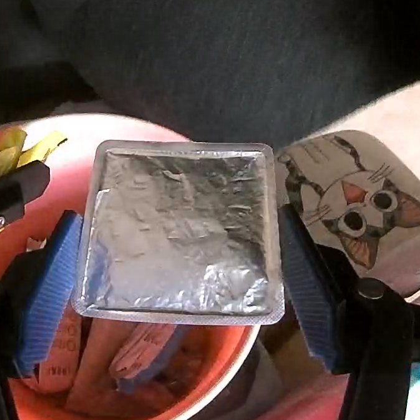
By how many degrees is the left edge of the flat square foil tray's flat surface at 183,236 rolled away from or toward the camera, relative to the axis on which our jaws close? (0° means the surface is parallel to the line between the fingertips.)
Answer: Away from the camera by 3 deg
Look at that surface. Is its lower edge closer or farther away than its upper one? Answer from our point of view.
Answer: Closer
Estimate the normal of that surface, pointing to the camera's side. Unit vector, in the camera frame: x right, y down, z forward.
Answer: [0.02, -0.41, -0.91]
